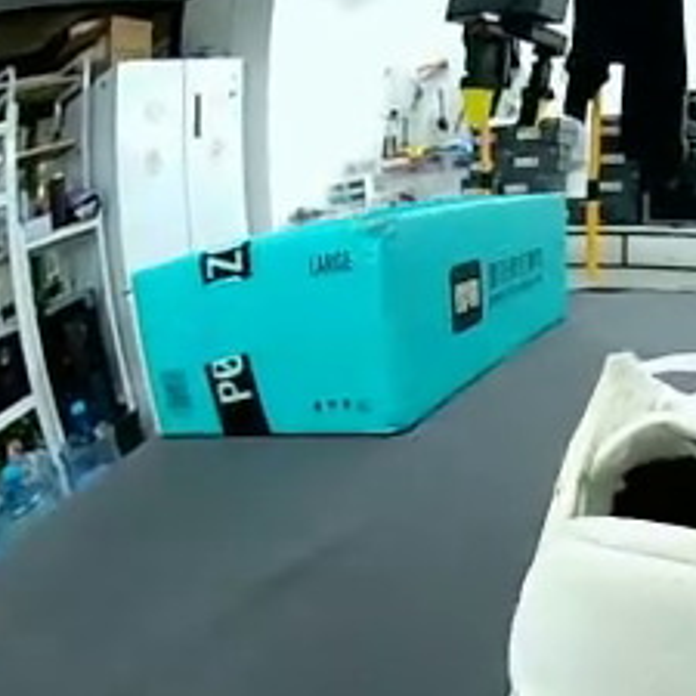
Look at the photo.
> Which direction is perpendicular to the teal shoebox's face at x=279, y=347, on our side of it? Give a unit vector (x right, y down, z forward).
x=-0.55, y=0.28, z=-0.79
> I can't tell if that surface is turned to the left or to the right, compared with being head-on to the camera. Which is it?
Left.
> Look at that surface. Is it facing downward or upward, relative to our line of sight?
Down.
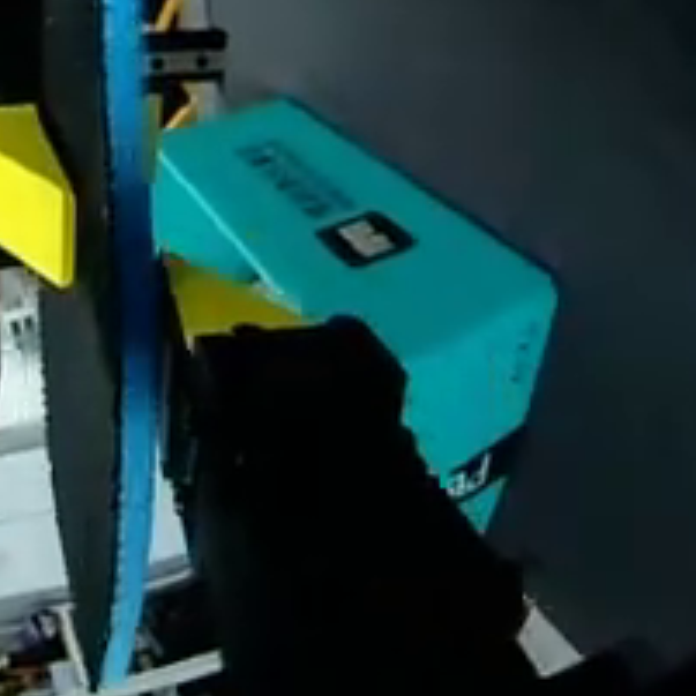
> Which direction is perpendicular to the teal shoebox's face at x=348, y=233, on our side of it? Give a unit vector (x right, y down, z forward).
x=0.03, y=-0.75, z=-0.66
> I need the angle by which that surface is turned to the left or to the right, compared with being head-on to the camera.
0 deg.
